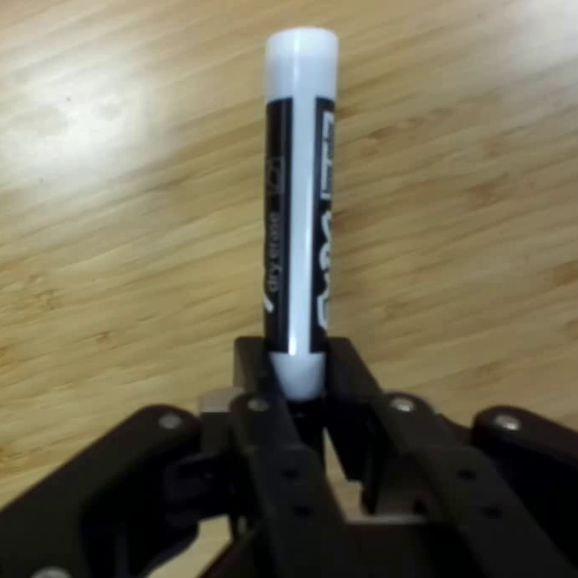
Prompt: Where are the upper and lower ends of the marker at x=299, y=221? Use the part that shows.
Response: x=302, y=27 and x=297, y=400

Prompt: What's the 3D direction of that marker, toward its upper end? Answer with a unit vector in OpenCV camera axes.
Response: [0.01, -0.99, -0.10]

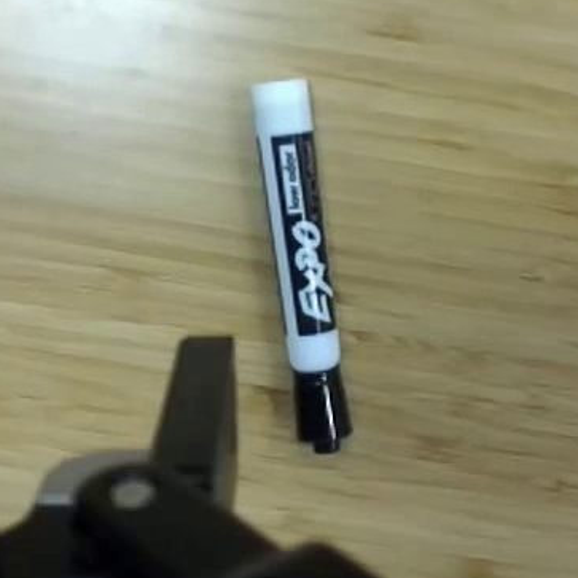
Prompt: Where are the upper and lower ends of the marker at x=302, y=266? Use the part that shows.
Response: x=280, y=80 and x=326, y=453

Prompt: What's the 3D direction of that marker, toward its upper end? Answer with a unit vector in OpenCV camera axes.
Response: [-0.12, -0.97, -0.20]

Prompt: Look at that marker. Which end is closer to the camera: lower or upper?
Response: the upper end

